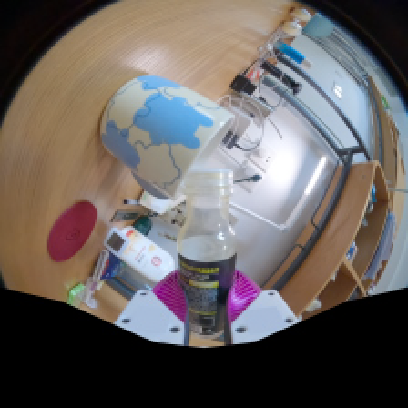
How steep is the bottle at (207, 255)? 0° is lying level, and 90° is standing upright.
36°
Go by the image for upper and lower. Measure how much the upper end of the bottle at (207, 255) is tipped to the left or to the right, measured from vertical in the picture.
0°
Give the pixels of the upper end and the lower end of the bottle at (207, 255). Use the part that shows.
(207, 169) and (207, 337)
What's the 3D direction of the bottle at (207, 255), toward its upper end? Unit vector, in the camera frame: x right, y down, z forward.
[-0.01, -1.00, -0.07]
